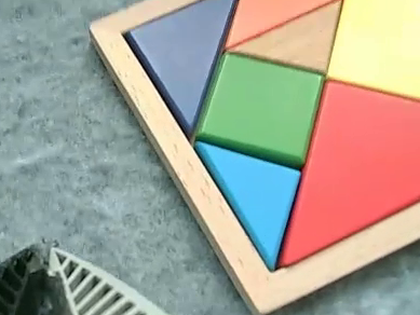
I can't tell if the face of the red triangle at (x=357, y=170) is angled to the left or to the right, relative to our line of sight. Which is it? Right.
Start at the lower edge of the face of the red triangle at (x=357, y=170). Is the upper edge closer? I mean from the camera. No.
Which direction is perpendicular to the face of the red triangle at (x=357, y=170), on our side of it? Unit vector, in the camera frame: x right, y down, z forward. (0.15, -0.41, -0.90)
